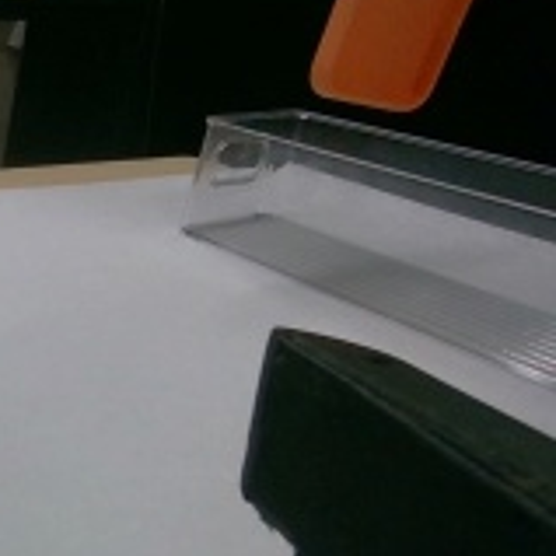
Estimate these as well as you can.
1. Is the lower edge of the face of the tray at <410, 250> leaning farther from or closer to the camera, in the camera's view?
Farther from the camera.
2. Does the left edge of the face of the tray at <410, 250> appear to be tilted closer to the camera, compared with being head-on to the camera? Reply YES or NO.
NO
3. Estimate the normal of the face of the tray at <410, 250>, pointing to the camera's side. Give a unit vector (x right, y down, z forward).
(-0.45, 0.41, -0.79)
